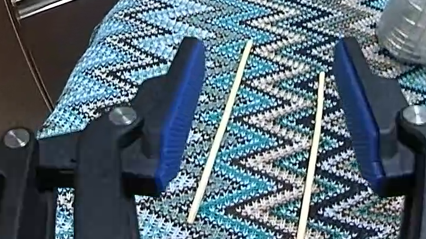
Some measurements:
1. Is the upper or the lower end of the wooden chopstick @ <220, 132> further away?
upper
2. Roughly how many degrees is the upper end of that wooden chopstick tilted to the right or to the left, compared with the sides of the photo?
18 deg right
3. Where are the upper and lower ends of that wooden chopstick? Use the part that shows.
<250, 39> and <190, 223>
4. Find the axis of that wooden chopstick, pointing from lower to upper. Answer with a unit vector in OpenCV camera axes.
[0.29, -0.83, 0.48]
